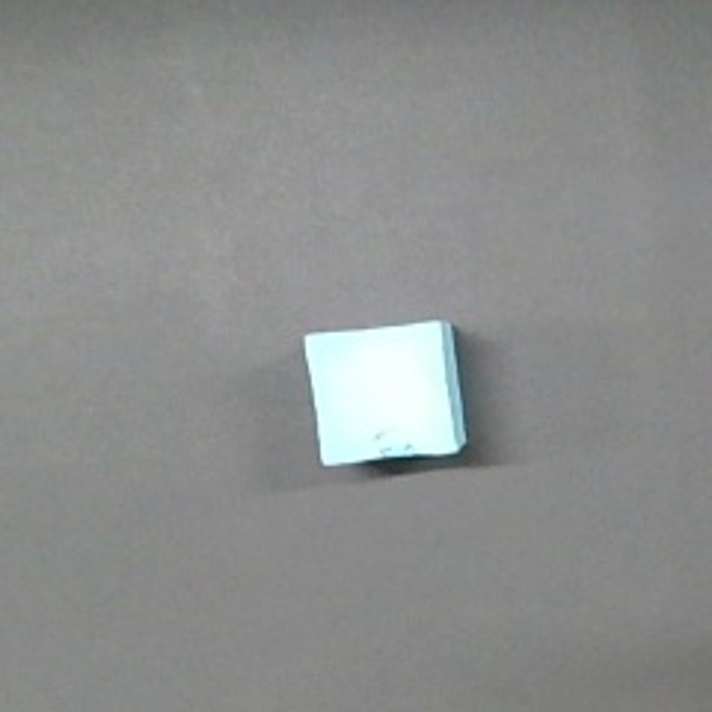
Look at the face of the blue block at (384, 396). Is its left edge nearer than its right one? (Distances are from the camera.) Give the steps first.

Normal (right, down, forward): x=-0.18, y=-0.06, z=-0.98
Result: no

